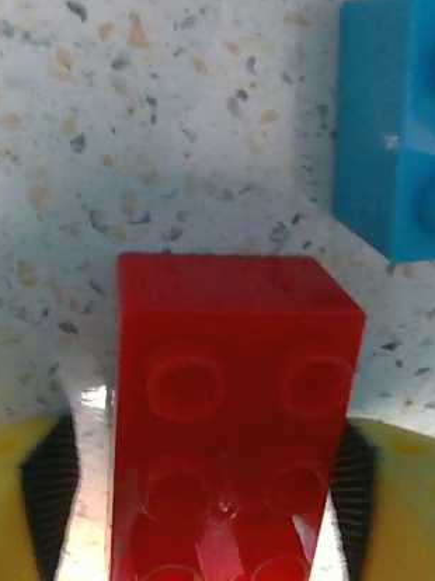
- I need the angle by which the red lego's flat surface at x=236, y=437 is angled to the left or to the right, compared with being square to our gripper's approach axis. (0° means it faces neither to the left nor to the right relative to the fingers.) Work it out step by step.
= Normal (right, down, forward): x=0.16, y=0.43, z=-0.89
Fingers: x=-0.02, y=-0.53, z=0.85
Result: 8° to the right
